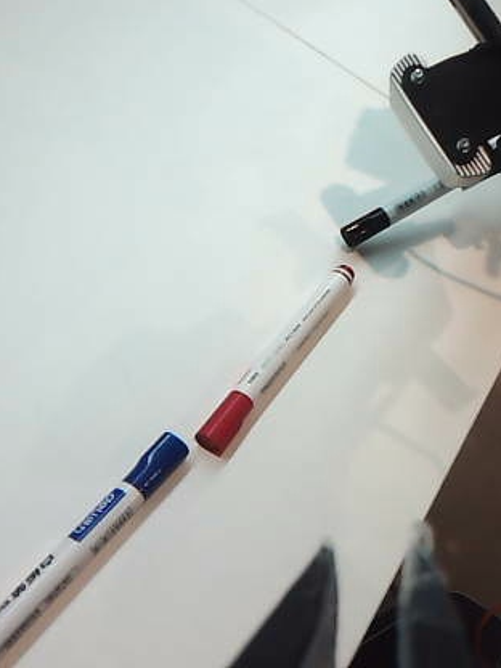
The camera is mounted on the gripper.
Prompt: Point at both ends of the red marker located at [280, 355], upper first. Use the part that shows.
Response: [352, 269] and [202, 446]

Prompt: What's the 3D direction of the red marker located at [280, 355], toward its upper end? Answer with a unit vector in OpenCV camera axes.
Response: (0.57, -0.65, 0.50)

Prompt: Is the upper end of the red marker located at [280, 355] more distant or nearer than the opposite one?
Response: more distant

